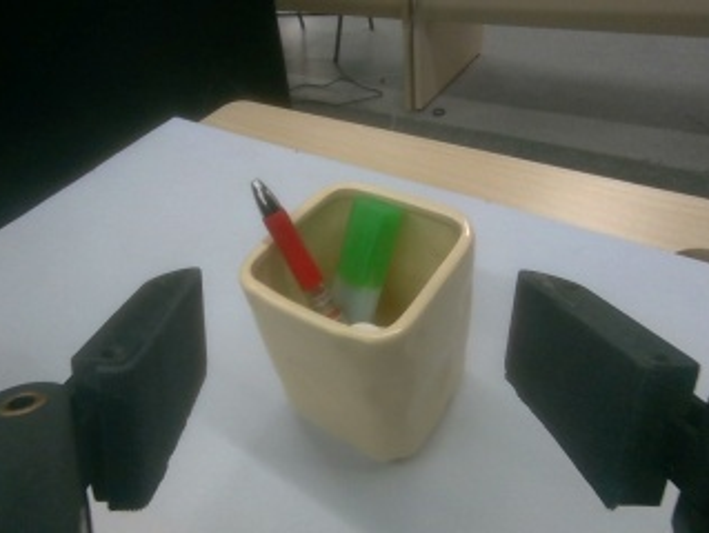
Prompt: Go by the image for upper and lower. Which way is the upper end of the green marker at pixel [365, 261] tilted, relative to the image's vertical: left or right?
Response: Right.

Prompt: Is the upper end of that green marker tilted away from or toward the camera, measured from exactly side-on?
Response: Toward.

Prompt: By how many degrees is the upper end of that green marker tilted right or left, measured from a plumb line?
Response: 21° right.

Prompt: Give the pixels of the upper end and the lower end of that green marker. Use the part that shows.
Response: [379, 199] and [352, 323]

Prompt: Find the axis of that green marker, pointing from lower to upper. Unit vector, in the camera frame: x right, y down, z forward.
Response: (0.20, -0.95, -0.25)

